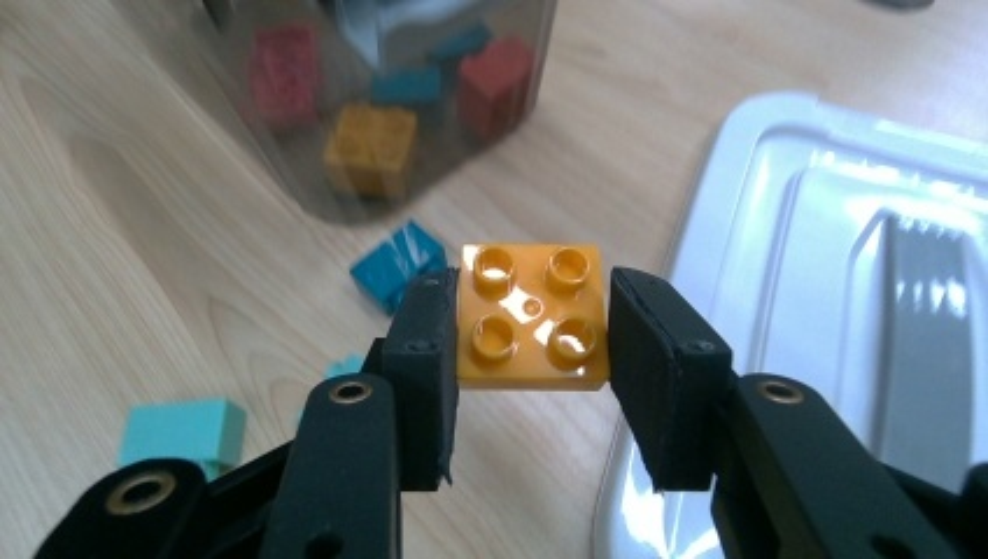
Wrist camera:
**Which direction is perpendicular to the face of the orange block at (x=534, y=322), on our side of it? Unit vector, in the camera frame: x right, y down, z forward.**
x=0.06, y=-0.43, z=-0.90

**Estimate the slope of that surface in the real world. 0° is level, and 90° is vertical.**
5 degrees

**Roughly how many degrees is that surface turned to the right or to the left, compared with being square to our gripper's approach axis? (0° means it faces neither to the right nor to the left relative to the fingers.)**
right by 4 degrees

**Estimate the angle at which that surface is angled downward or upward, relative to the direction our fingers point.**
up by 44 degrees

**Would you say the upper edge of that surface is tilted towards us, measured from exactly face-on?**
no

